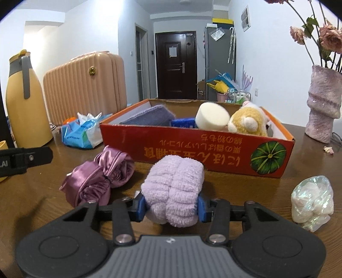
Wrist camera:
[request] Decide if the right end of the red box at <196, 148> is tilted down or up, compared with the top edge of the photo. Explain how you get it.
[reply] Ends: right <293, 163>; left <98, 135>
Result: Down
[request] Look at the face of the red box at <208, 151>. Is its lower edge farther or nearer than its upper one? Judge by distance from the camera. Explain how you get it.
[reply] Normal (right, down, forward): x=-0.26, y=0.45, z=-0.85
Result: Farther
